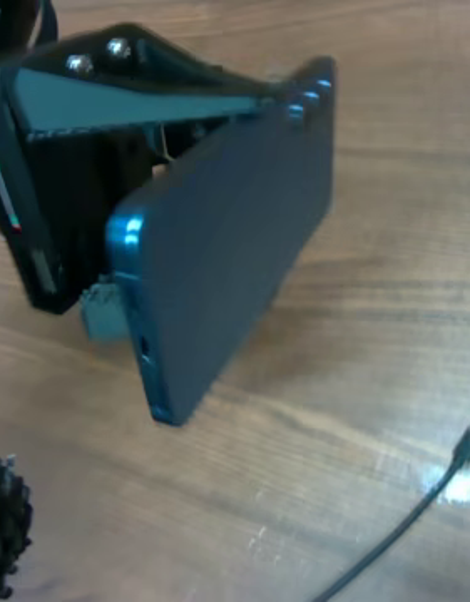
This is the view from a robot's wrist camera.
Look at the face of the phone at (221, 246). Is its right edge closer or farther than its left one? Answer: Farther
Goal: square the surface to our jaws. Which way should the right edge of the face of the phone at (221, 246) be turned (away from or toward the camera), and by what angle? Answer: Turn it toward the camera by 70 degrees
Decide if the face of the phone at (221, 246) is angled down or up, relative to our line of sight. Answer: Down
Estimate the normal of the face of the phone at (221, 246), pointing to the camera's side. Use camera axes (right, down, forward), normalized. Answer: (0.90, 0.20, -0.39)
